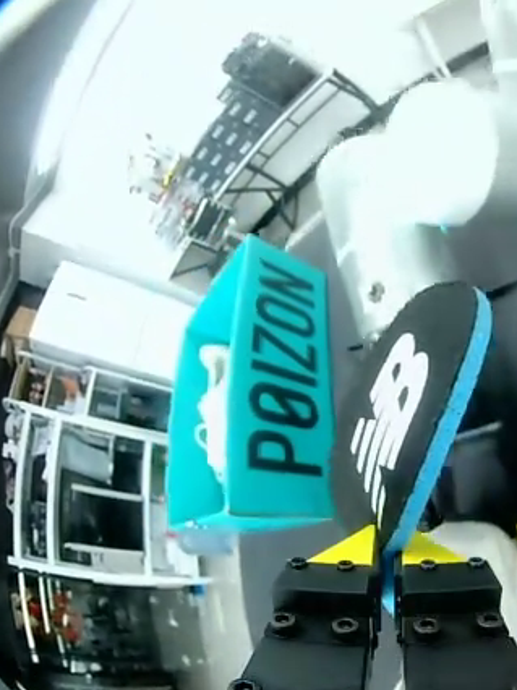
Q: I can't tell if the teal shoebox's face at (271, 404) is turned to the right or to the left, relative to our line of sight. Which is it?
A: to the right
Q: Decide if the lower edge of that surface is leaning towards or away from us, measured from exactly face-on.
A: towards us
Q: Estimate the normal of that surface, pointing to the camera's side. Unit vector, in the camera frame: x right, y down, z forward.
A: [0.48, -0.44, -0.76]
